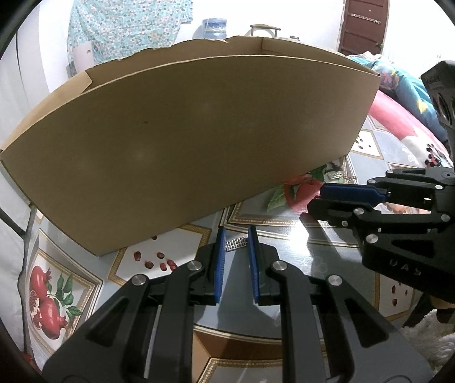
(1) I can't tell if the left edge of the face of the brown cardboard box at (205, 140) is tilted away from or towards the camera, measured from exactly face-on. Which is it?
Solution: towards
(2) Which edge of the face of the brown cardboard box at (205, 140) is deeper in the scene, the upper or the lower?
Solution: lower
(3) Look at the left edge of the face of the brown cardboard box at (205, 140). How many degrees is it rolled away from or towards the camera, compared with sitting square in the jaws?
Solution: 27° towards
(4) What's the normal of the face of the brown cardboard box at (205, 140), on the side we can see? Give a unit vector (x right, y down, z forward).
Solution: (0.43, 0.73, -0.53)
